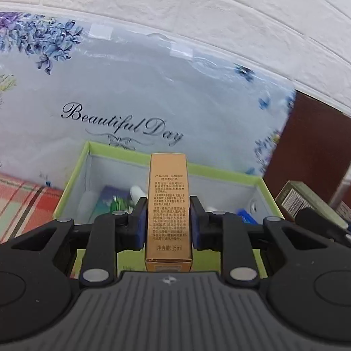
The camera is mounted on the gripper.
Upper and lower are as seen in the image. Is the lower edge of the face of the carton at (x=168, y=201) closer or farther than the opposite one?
Closer.
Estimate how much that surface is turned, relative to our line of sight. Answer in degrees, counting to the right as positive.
-2
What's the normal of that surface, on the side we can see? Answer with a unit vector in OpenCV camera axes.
(-0.01, -0.70, -0.71)
